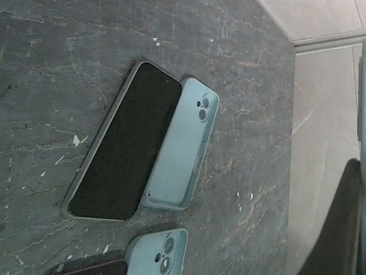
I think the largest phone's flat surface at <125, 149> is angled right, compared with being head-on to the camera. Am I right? Yes
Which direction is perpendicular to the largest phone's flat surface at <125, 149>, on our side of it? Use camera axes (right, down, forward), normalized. x=0.76, y=-0.02, z=-0.65
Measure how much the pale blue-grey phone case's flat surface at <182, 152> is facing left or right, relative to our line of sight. Right by 52 degrees
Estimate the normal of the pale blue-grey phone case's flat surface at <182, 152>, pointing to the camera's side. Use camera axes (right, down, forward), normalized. x=0.78, y=-0.02, z=-0.62
